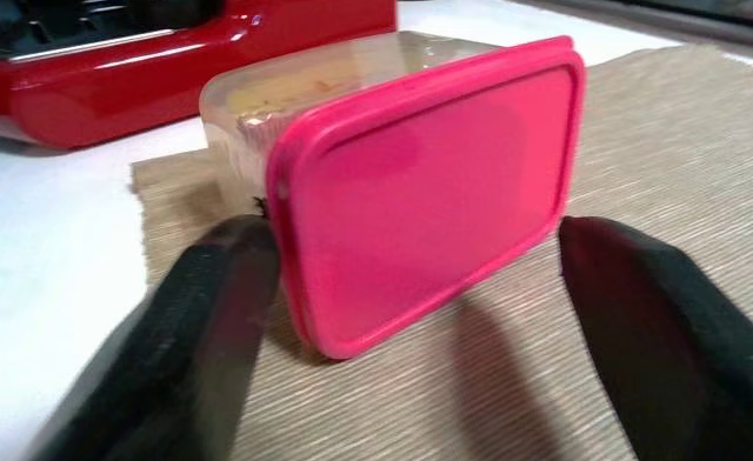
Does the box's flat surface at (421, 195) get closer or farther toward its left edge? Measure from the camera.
Closer.

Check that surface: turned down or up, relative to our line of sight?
Down.

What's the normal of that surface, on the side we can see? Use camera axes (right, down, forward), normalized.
[0.58, 0.41, -0.71]

